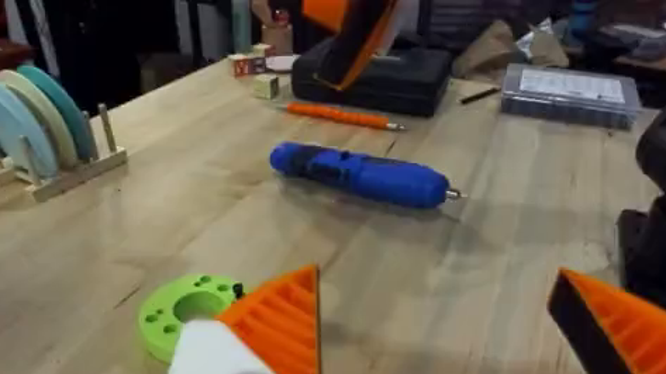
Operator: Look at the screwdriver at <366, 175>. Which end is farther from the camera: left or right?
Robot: Left.
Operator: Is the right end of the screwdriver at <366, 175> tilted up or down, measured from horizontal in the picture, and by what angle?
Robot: Down by 13°.
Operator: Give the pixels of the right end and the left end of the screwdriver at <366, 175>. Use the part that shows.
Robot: <463, 198> and <271, 152>
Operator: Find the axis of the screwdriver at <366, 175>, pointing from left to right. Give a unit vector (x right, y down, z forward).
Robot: [0.89, 0.23, -0.39]
